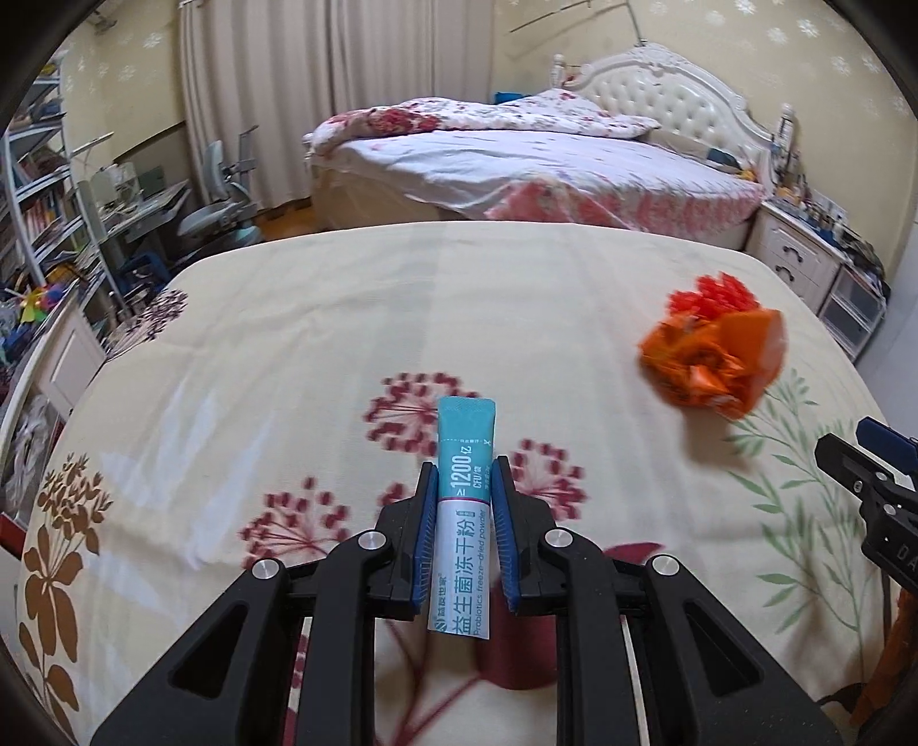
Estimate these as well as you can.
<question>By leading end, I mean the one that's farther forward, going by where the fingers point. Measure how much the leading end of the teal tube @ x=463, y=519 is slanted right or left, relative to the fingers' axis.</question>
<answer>2 degrees right.</answer>
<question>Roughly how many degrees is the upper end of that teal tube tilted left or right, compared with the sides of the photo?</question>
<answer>2 degrees right.</answer>
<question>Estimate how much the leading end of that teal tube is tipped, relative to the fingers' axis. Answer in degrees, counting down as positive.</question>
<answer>-33</answer>
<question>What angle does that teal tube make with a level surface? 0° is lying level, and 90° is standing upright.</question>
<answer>1 degree.</answer>
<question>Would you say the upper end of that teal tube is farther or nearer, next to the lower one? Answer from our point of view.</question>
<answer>Farther.</answer>
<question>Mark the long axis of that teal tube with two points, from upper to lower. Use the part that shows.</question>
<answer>x=466, y=397 and x=459, y=638</answer>
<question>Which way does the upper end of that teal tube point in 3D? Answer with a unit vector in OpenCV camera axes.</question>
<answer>x=0.04, y=-0.72, z=0.69</answer>
